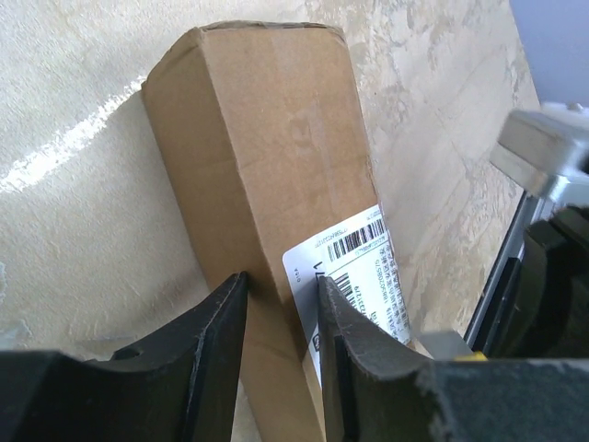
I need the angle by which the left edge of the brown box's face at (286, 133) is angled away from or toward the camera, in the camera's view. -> toward by 39 degrees
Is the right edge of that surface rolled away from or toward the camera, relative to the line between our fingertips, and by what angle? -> away by 39 degrees
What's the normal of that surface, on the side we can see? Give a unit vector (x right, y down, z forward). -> x=0.64, y=0.03, z=-0.77
